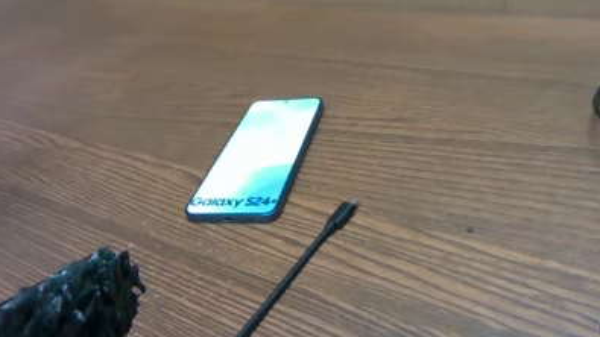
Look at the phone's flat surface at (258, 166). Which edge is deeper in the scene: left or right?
the left edge
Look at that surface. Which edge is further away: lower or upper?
the upper edge
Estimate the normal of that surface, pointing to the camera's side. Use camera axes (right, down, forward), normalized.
(-0.24, -0.76, -0.60)
